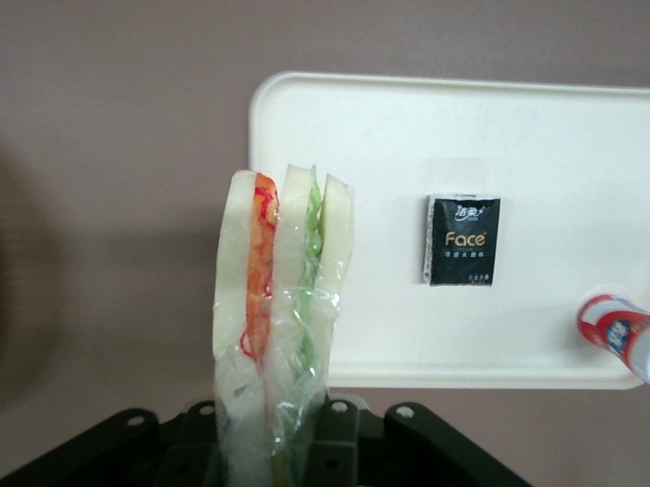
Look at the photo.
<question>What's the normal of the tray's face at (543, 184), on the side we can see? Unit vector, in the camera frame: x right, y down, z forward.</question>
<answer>(0.02, 0.20, -0.98)</answer>
